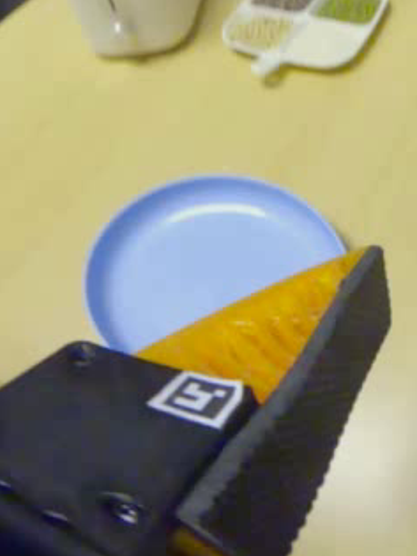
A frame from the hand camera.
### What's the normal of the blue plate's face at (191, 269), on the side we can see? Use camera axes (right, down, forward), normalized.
[-0.30, -0.35, -0.89]

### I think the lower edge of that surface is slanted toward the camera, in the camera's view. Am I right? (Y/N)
Y

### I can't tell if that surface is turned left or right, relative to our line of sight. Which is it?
left

